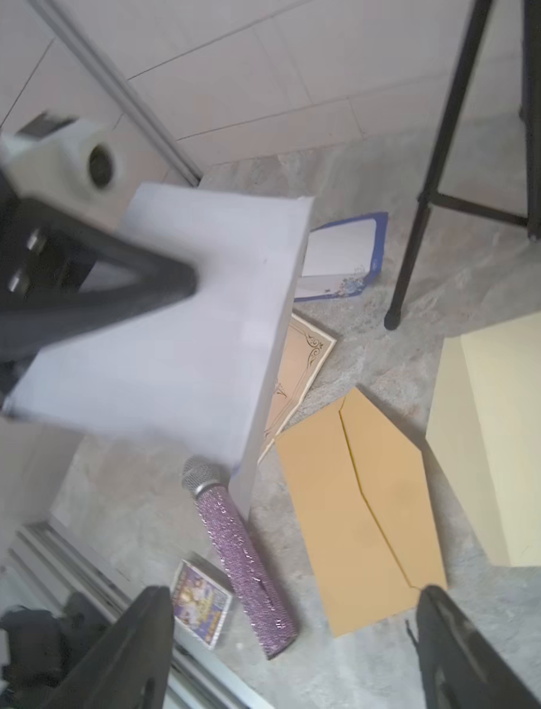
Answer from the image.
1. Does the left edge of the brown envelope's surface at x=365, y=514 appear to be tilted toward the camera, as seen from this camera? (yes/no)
No
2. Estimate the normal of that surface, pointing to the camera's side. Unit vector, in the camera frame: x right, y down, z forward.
x=-0.54, y=-0.40, z=-0.74
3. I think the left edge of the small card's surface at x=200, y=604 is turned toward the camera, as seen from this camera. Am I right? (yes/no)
No
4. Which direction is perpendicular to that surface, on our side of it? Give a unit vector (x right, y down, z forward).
x=-0.53, y=-0.38, z=-0.76
